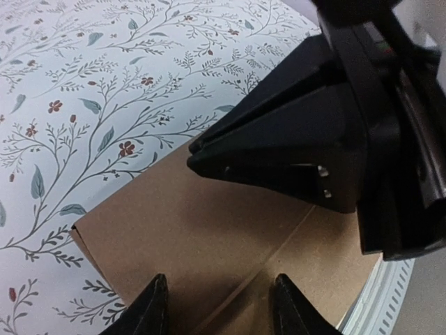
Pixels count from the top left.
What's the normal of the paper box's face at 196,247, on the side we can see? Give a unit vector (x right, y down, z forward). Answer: (0.06, -0.60, -0.80)
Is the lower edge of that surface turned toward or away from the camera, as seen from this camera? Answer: Toward.
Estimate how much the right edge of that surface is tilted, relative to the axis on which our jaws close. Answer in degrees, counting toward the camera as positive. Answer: -3
